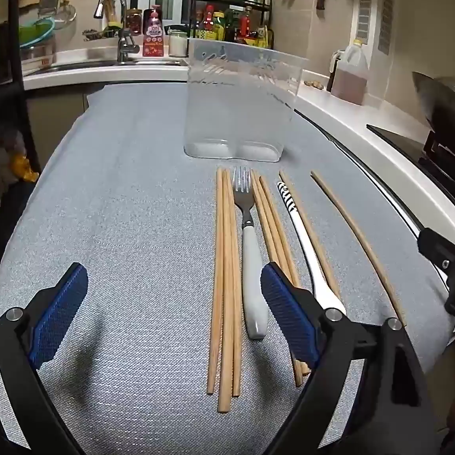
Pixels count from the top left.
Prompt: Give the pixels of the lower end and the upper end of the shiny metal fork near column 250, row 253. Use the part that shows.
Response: column 255, row 339 and column 239, row 166

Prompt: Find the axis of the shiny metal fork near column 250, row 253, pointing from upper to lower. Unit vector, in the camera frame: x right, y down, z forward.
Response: [0.01, 0.65, -0.76]

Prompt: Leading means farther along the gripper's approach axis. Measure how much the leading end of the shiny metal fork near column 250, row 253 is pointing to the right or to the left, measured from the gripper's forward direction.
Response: 10 deg to the right

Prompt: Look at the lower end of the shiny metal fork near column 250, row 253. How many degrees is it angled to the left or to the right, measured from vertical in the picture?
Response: 5 deg to the right

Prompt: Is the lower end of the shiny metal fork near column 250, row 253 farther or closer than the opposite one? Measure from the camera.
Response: closer

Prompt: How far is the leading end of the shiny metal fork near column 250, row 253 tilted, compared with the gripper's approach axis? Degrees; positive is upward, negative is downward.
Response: 19

